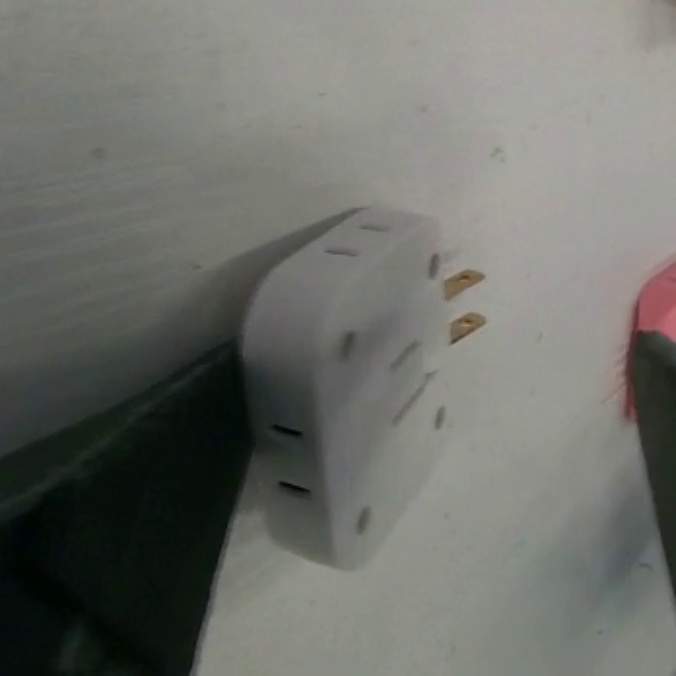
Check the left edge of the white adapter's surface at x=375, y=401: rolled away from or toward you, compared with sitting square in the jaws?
Toward.
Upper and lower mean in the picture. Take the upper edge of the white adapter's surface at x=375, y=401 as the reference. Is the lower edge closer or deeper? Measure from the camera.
Deeper.
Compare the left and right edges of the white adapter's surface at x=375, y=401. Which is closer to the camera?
Left.
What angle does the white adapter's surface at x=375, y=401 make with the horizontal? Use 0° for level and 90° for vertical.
15 degrees.
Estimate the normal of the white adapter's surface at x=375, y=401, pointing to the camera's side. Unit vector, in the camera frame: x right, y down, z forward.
x=0.83, y=0.19, z=-0.52
